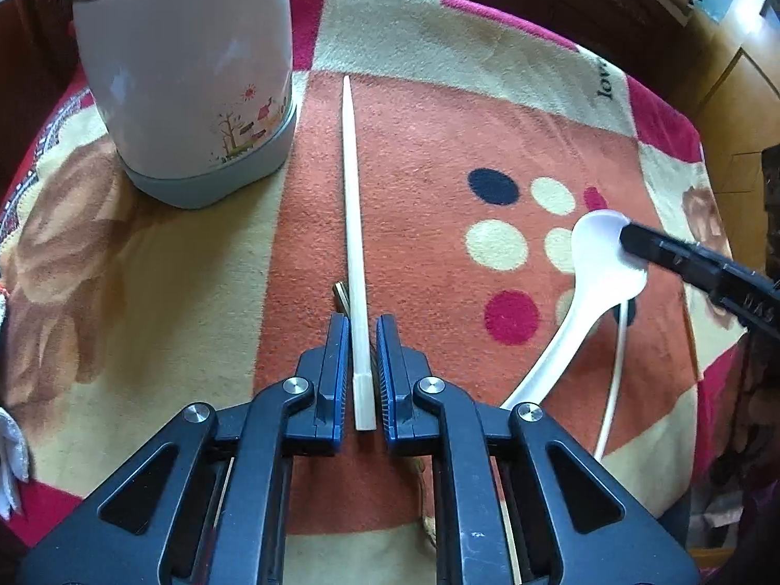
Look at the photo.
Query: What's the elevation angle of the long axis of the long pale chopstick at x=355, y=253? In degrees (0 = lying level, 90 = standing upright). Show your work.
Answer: Ends: lower x=366, y=431; upper x=345, y=75
Axis, upper to lower (right, down, forward): x=0.09, y=0.94, z=-0.34
Up: x=0.23, y=-0.32, z=-0.92
Result: 2°
